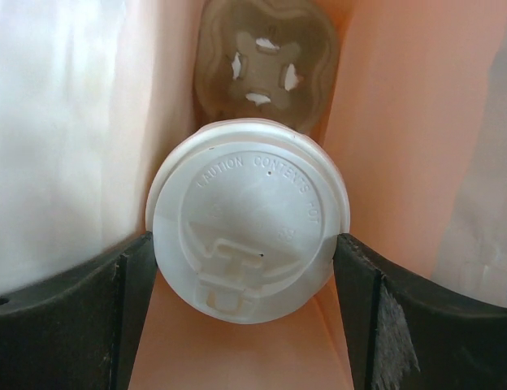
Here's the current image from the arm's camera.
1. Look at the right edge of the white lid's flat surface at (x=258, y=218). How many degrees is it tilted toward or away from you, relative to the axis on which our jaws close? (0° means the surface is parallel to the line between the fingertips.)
0 degrees
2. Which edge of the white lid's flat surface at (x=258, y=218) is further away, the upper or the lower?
The lower edge
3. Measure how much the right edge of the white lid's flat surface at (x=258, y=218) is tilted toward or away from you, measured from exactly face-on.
0 degrees
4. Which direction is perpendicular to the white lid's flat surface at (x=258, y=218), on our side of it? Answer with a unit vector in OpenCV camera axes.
(-0.01, 0.26, -0.96)
